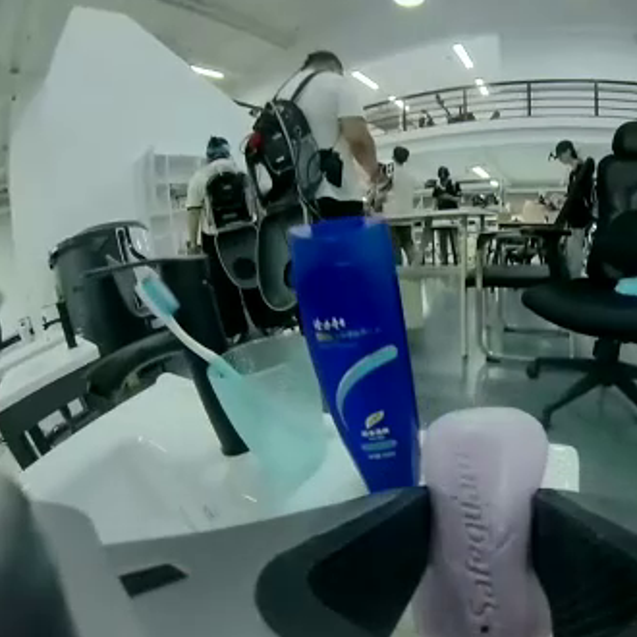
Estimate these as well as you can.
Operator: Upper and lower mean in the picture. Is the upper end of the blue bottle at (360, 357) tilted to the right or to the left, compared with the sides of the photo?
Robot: Left
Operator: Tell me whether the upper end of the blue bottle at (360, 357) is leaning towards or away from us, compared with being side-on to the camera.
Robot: Towards
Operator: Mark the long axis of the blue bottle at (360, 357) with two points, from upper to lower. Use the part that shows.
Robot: (337, 219) and (396, 490)
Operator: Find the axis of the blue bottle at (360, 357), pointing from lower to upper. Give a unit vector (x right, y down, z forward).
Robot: (-0.21, -0.95, -0.25)
